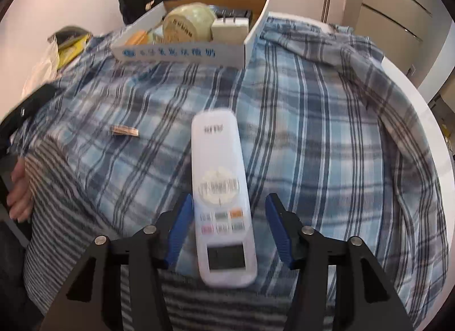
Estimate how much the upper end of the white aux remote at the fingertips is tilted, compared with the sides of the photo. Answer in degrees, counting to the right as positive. -6
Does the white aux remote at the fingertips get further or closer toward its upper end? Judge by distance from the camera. Further.
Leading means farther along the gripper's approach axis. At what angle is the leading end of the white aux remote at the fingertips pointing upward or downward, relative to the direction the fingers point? 43 degrees up.
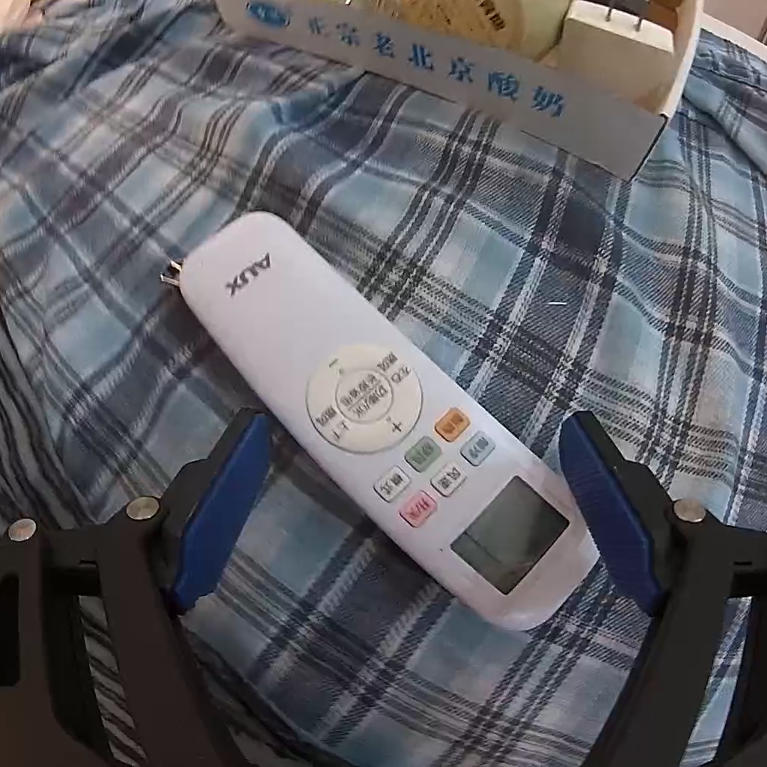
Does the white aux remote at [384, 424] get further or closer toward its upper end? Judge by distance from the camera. Further.
